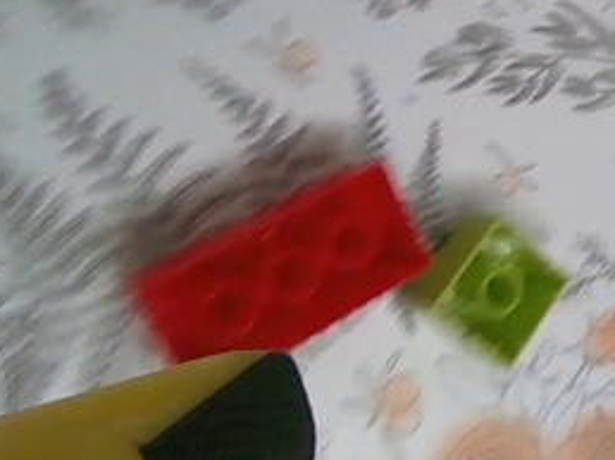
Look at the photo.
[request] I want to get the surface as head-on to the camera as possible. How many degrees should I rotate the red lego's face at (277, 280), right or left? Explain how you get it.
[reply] Normal (right, down, forward): x=0.30, y=0.06, z=-0.95
Result: Turn it 16° left
